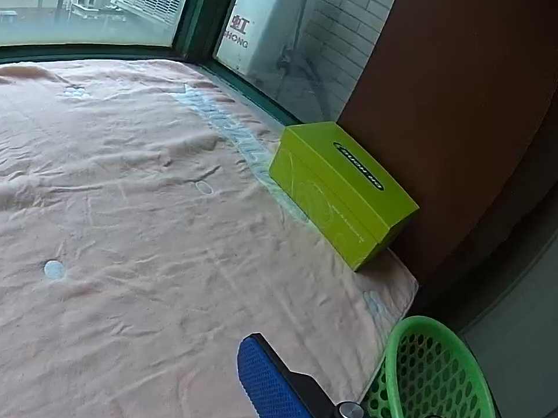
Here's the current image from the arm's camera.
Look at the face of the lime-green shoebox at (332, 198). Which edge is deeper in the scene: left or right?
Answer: The left edge.
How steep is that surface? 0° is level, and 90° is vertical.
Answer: 84°.
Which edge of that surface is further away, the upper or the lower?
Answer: The lower edge.
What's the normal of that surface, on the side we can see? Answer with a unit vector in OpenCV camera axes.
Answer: [-0.65, 0.21, -0.73]
